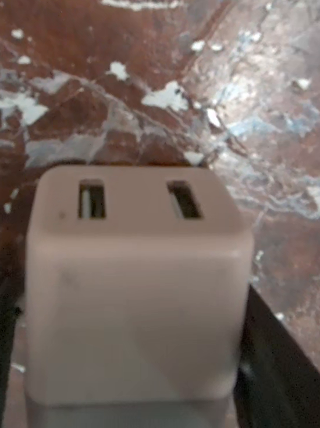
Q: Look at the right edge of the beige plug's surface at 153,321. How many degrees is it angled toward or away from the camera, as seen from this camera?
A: 12° away
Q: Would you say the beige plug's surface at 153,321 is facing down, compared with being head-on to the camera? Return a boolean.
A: true
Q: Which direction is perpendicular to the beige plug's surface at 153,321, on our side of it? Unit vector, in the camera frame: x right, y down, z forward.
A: (0.18, 0.48, -0.86)
